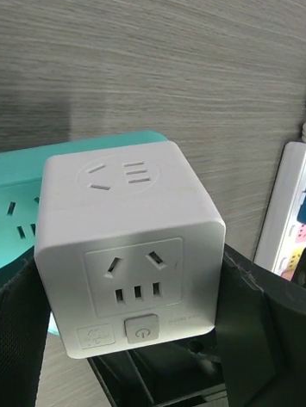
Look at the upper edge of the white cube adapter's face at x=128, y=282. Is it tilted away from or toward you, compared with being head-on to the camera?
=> Toward me
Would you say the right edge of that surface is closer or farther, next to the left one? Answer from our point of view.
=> Farther
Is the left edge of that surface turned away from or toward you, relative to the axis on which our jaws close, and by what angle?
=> Toward me by 10°
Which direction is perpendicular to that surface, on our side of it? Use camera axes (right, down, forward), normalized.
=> x=0.21, y=0.51, z=-0.83
